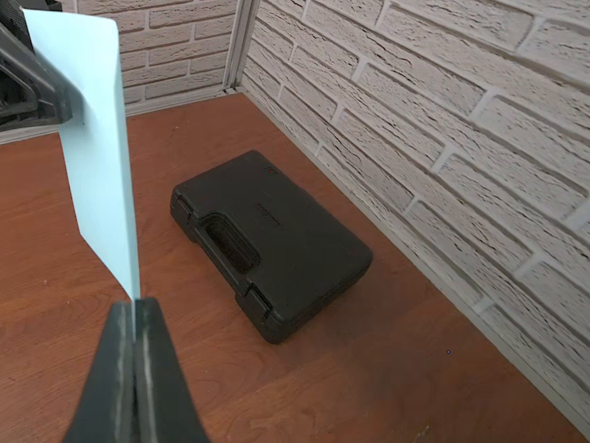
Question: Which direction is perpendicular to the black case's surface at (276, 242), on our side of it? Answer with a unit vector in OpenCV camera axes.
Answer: [0.29, -0.61, -0.73]

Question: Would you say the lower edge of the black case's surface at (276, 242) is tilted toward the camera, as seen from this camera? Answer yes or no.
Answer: Yes.

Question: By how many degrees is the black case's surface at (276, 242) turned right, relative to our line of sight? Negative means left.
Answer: 19

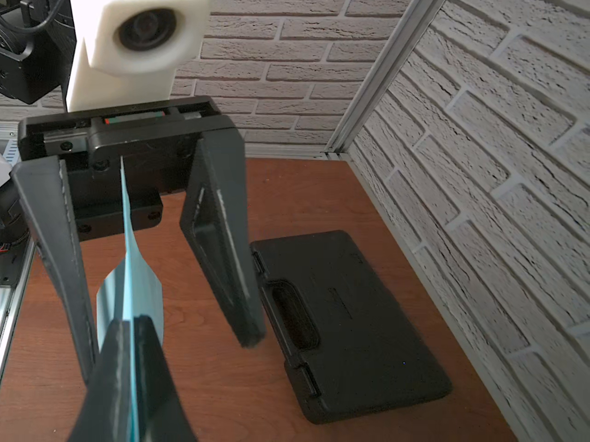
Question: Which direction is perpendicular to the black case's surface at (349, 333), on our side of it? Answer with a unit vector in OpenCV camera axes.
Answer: [0.36, -0.59, -0.73]

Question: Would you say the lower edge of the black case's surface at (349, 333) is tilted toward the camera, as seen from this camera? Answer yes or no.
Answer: Yes.

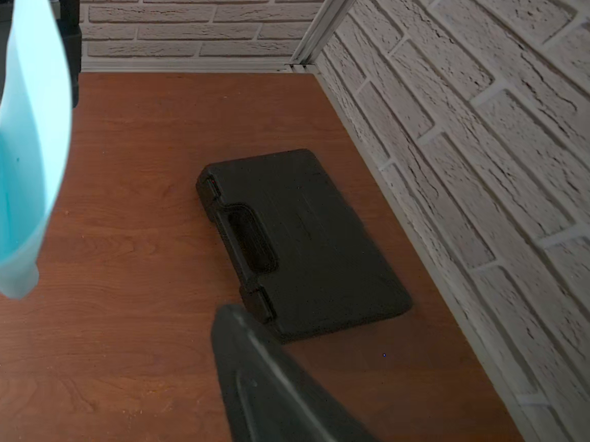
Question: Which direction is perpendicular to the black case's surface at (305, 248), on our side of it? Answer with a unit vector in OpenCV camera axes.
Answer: [0.44, -0.44, -0.78]

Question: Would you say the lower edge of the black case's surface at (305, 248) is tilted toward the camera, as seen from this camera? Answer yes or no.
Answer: Yes.

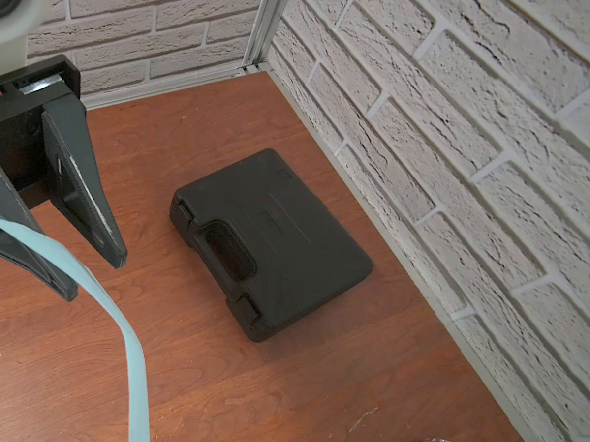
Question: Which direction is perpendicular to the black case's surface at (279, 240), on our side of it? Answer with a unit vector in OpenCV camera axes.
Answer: [0.39, -0.55, -0.74]

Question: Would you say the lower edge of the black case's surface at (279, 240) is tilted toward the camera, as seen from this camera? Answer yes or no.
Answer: Yes.

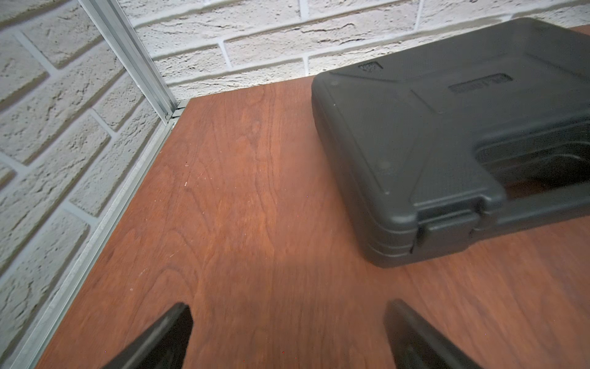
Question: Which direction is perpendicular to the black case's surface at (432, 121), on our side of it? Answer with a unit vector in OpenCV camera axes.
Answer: [-0.18, -0.62, -0.76]

